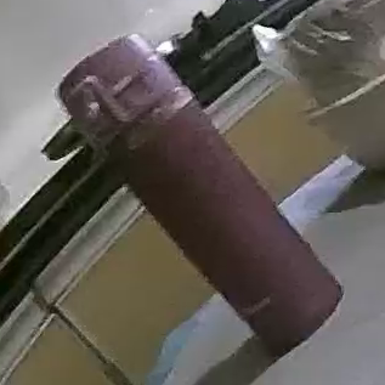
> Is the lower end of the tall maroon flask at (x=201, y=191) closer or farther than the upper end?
Farther.
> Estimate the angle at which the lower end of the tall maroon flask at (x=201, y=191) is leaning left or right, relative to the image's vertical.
Right by 39 deg.
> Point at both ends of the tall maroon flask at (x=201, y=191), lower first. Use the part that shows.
(x=317, y=330) and (x=91, y=51)
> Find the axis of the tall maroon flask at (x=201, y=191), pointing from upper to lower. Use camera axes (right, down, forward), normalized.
(0.65, 0.75, 0.14)
